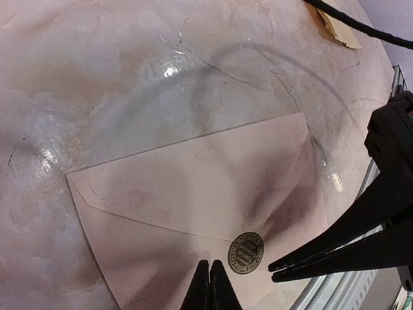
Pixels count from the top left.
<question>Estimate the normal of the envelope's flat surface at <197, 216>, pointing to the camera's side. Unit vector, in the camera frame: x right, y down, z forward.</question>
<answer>[0.46, -0.12, -0.88]</answer>
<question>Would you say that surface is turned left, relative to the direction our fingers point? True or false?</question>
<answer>false</answer>
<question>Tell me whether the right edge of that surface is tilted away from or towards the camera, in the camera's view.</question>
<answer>away from the camera</answer>
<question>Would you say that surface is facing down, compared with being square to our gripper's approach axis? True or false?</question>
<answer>false</answer>
